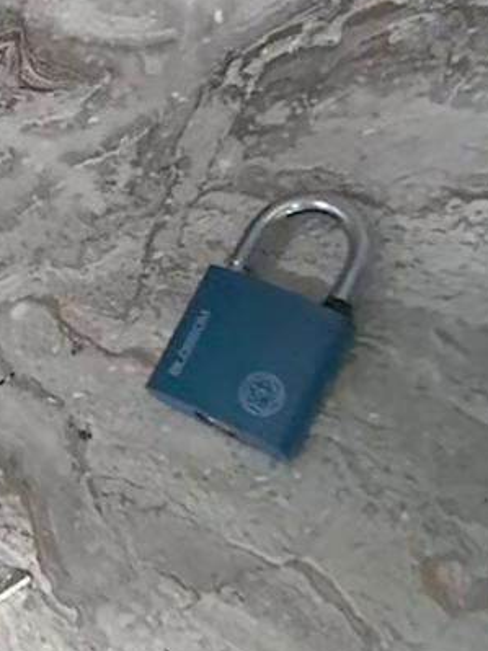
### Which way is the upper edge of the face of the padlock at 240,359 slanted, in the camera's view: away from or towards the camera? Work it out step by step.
Normal (right, down, forward): (-0.22, -0.36, -0.91)
Result: Away.

